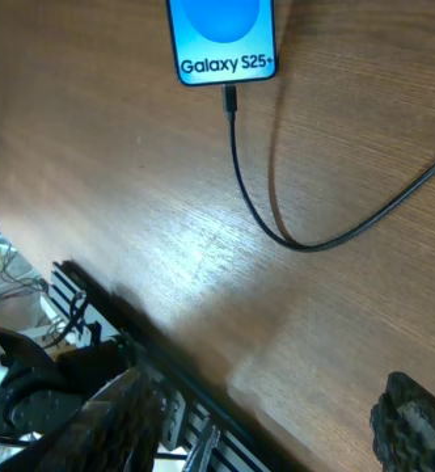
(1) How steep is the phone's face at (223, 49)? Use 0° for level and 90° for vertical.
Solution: 52 degrees.
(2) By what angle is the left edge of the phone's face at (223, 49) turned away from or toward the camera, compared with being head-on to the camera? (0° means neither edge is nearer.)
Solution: Toward the camera by 3 degrees.
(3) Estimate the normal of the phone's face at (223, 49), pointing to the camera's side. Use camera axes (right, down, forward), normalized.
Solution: (0.04, 0.42, -0.91)
